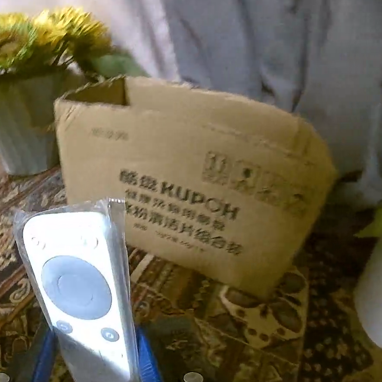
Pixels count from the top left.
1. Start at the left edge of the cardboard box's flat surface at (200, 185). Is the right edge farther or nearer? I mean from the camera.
Nearer
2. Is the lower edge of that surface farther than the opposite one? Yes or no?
Yes
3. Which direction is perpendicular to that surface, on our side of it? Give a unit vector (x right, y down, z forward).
(-0.28, 0.50, -0.82)
